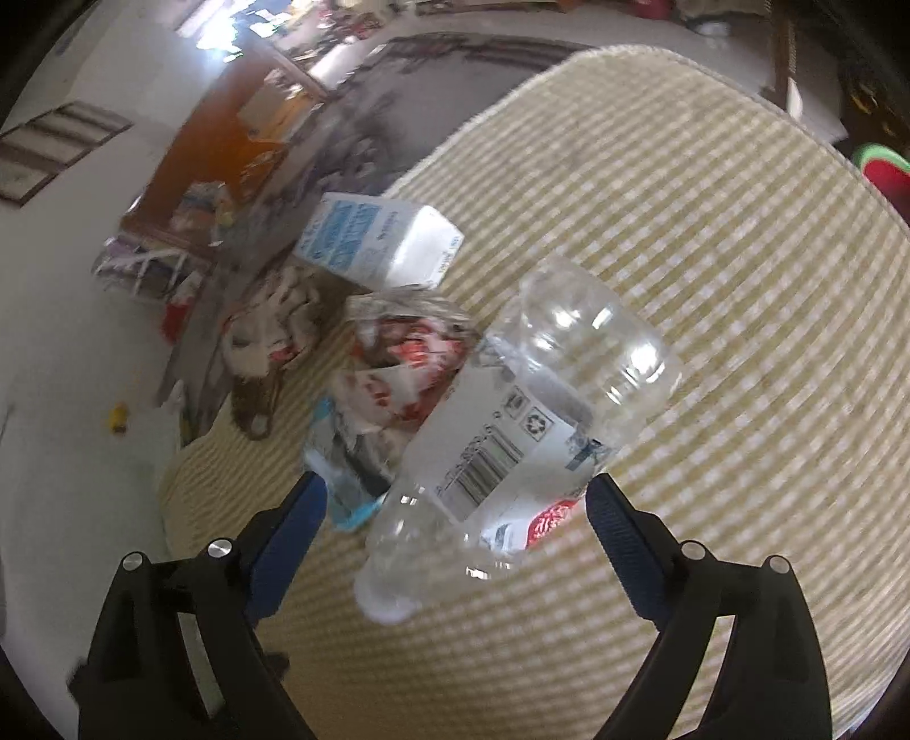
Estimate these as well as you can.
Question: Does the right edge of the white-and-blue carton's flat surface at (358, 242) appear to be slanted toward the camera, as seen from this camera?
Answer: yes

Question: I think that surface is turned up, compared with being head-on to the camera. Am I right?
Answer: yes

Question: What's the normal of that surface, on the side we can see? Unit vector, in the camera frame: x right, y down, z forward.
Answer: x=-0.53, y=-0.15, z=-0.84

